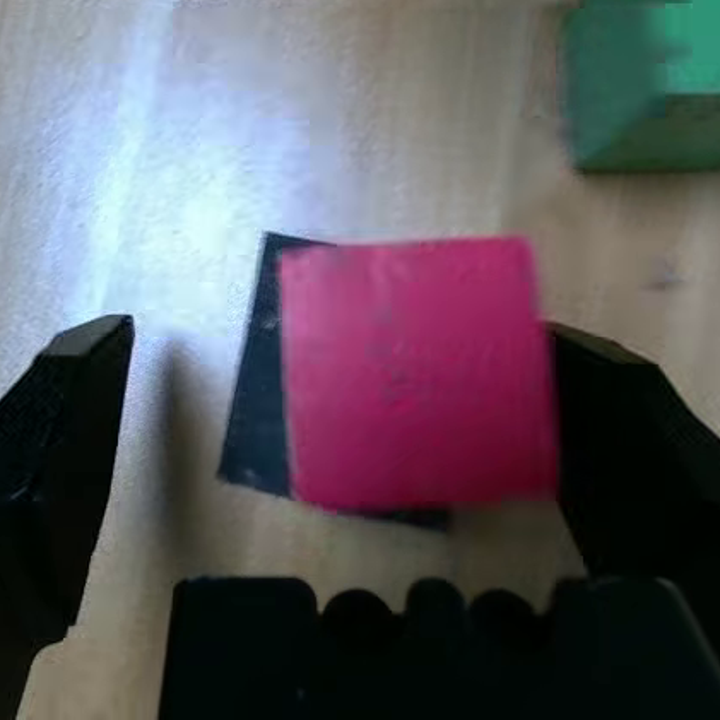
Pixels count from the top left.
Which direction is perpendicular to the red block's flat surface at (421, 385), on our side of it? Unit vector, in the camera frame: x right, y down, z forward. [0.07, -0.02, -1.00]
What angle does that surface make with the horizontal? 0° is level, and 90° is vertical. 2 degrees
